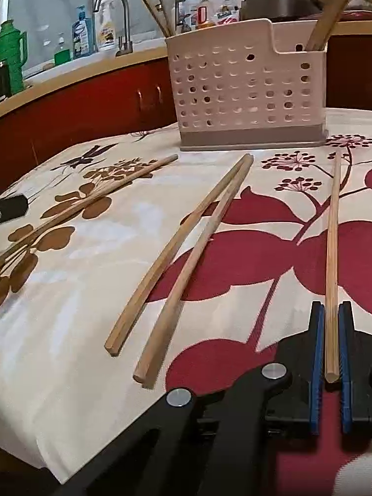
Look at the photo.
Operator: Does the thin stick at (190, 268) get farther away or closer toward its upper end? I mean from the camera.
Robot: Farther away.
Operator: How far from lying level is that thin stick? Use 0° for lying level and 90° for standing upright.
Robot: 0 degrees.
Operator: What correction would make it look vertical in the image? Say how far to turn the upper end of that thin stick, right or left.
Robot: Turn it 26 degrees left.
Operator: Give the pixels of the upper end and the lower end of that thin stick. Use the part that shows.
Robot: (252, 156) and (140, 385)
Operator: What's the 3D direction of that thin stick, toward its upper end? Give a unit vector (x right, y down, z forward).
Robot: x=0.36, y=-0.61, z=0.71
